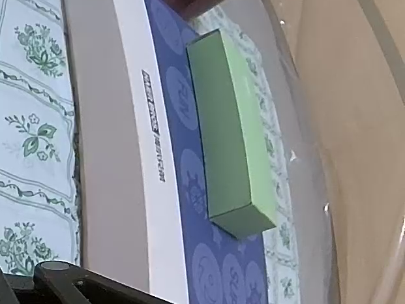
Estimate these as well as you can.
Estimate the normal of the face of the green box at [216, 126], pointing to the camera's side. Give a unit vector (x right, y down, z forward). (-0.42, -0.38, -0.83)
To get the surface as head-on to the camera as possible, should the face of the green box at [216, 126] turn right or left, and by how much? turn it right by 26 degrees
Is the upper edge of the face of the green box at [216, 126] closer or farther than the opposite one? farther
